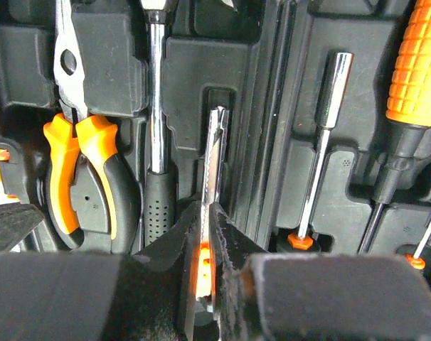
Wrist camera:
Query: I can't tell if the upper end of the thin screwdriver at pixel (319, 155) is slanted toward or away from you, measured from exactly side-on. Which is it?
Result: toward me
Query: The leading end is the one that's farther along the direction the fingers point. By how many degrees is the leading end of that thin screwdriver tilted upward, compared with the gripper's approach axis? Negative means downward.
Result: 63
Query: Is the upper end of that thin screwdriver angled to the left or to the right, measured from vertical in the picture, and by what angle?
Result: to the right by 12 degrees
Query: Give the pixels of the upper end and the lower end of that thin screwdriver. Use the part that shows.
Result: (341, 52) and (298, 249)
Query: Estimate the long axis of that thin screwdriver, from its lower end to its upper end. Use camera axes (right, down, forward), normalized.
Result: [0.06, -0.92, -0.38]
